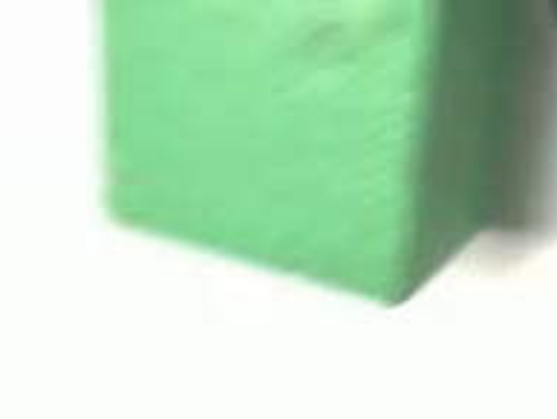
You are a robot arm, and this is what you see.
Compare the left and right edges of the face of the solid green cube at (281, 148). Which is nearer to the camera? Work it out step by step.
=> Normal (right, down, forward): x=-0.43, y=0.25, z=-0.87
Result: Right.
